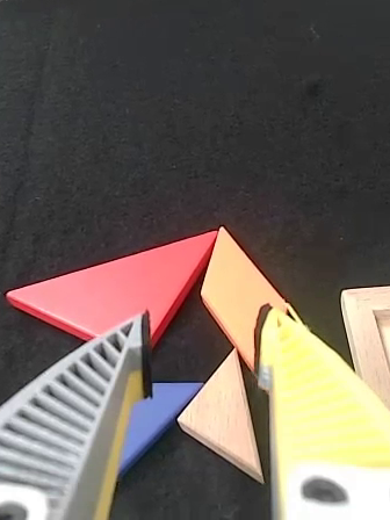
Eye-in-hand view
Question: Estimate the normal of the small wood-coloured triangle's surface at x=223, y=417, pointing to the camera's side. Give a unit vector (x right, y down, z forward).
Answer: x=-0.06, y=-0.56, z=-0.83

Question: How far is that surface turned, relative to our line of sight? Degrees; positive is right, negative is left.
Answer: -1

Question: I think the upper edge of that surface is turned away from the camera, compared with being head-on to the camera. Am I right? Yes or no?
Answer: yes

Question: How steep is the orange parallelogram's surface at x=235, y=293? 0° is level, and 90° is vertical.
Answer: 4°

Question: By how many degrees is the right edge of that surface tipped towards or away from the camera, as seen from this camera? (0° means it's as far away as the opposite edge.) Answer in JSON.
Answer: {"direction": "towards", "degrees": 3}

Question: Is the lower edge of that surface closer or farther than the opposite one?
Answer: closer

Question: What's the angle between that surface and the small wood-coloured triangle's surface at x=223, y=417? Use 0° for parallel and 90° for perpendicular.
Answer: 3°

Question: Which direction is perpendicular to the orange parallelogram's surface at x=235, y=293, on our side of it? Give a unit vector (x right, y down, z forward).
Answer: x=-0.11, y=-0.53, z=-0.84

